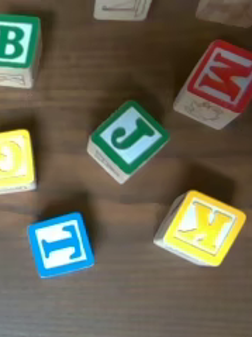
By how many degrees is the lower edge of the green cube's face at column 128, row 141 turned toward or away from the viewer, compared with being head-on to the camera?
toward the viewer by 14 degrees

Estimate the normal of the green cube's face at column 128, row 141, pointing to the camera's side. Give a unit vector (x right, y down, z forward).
[0.11, -0.19, -0.98]

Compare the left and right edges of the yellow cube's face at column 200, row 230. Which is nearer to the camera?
the left edge

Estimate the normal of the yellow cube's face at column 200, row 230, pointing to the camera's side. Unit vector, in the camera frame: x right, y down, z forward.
[0.11, -0.19, -0.98]

